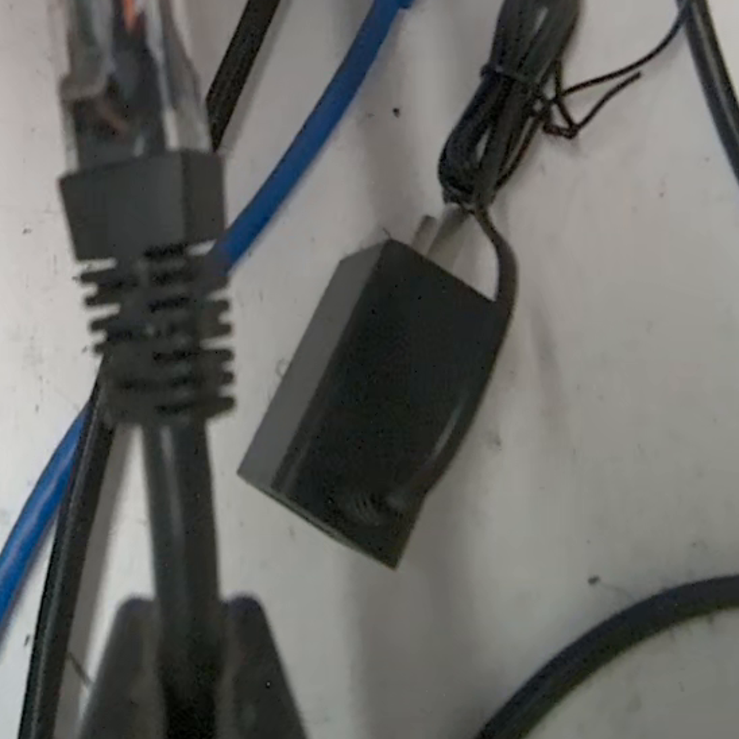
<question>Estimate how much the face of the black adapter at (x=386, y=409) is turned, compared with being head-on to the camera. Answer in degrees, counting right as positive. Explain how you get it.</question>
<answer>Normal (right, down, forward): [0.29, -0.05, -0.95]
Result: 18</answer>
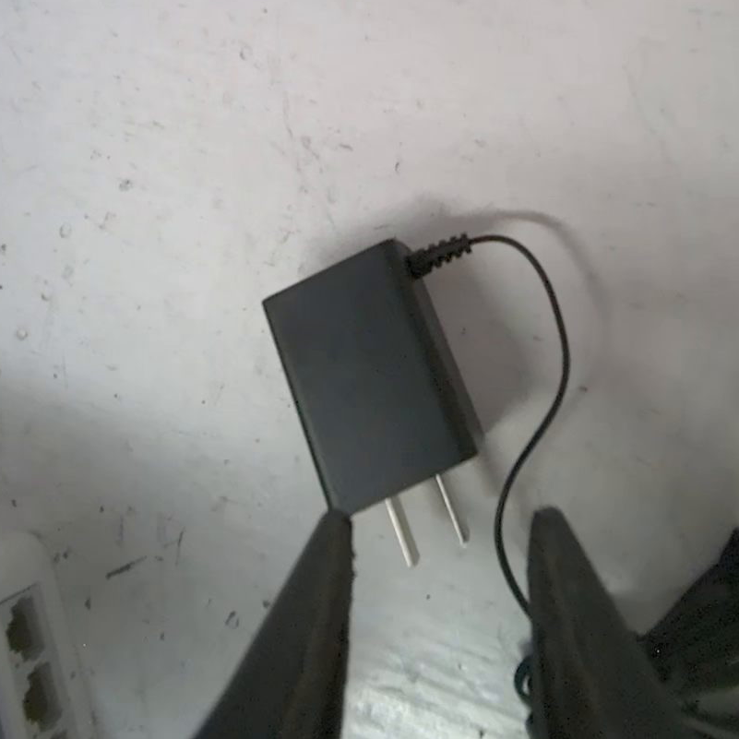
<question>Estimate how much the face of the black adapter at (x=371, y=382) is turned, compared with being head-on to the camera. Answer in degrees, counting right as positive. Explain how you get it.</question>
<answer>Normal (right, down, forward): [-0.26, 0.06, -0.96]
Result: -15</answer>
